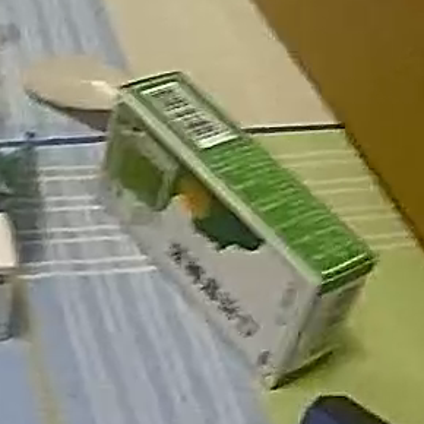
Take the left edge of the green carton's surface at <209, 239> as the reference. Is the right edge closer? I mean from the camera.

yes

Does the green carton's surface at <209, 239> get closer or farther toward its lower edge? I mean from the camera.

farther

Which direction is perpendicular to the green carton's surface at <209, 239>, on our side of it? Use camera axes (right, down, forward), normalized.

[-0.74, 0.28, -0.61]

